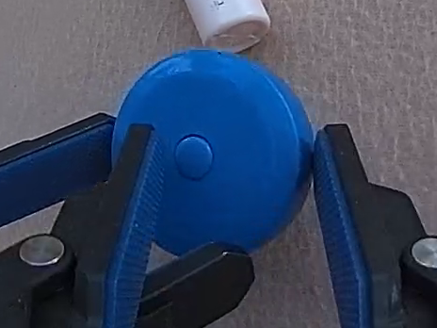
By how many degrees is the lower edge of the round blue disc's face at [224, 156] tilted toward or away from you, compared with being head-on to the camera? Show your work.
Normal (right, down, forward): x=-0.28, y=0.14, z=-0.95
Result: away from me by 8 deg
